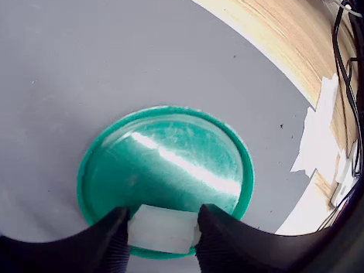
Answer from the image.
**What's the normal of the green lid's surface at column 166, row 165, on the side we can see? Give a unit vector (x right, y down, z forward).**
(0.17, 0.04, -0.98)

